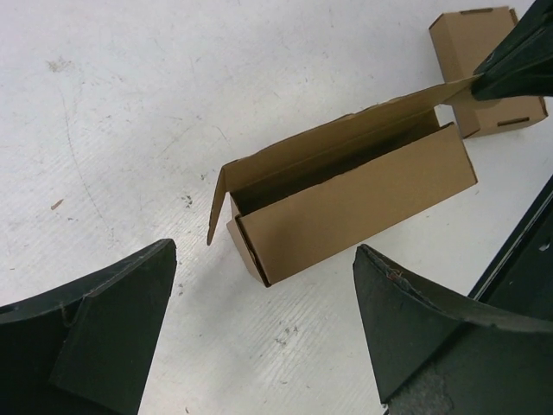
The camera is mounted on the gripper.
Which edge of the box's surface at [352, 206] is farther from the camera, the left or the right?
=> the right edge
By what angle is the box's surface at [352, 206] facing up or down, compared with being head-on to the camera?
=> up by 1 degree
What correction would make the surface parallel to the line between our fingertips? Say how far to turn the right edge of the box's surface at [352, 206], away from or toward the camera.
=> turn it toward the camera by 12 degrees
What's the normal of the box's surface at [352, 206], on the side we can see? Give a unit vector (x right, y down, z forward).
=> x=0.20, y=-0.02, z=-0.98
